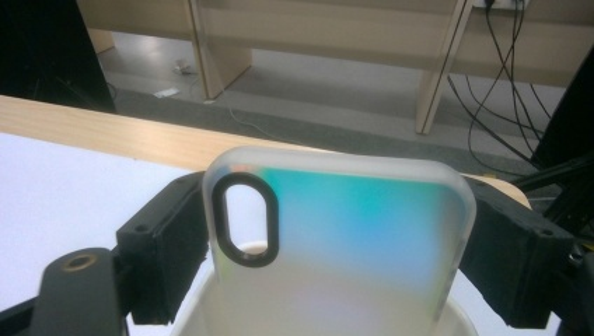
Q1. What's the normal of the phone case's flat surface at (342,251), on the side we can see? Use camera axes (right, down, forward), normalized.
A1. (-0.09, 0.40, -0.91)

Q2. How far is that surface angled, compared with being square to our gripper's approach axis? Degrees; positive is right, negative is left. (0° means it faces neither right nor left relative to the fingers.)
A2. -5

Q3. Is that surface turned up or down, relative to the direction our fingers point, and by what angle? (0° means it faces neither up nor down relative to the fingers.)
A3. Down by 7°

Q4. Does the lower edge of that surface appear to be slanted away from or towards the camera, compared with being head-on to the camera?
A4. Away from the camera

